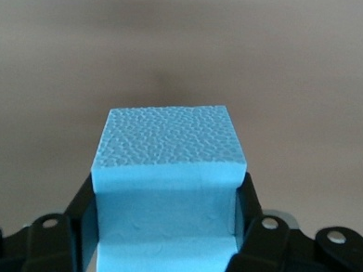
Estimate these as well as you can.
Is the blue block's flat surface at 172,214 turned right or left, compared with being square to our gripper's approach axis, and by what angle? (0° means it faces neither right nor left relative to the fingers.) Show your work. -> Normal (right, down, forward): [0.03, 0.41, -0.91]
Fingers: [0.03, -0.31, 0.95]
Result: right by 3°
